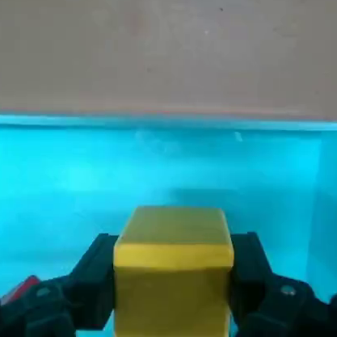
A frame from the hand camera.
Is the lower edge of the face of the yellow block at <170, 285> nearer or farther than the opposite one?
farther
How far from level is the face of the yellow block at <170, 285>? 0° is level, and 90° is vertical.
2 degrees
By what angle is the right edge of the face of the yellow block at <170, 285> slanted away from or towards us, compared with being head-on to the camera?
towards us by 5 degrees
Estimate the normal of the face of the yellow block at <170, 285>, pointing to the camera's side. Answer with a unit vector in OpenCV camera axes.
[-0.08, 0.23, -0.97]
